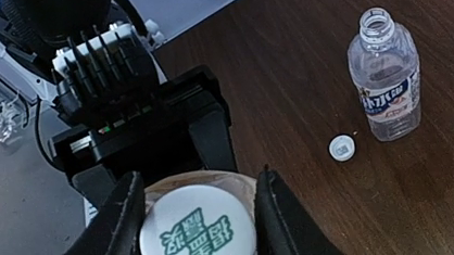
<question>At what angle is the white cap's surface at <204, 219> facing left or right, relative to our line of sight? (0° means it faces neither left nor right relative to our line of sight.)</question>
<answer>9 deg left</answer>
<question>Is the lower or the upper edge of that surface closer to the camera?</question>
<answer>Lower</answer>
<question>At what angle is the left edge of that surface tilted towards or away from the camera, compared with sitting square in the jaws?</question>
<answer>9 deg away</answer>
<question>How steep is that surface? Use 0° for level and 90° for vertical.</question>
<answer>18 deg</answer>
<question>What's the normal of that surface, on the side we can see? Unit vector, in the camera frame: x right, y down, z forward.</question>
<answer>(-0.11, -0.45, -0.89)</answer>
